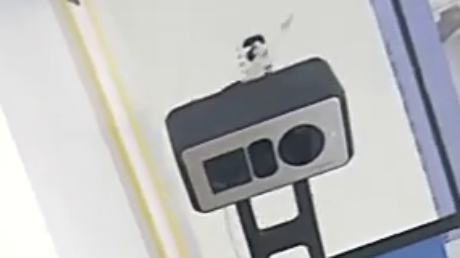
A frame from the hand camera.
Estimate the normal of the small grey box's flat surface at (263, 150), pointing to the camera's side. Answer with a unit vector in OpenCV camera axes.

(0.16, 0.44, -0.88)

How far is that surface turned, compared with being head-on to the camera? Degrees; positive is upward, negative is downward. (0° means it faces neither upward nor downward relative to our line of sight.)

-28

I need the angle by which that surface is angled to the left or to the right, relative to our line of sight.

12° right

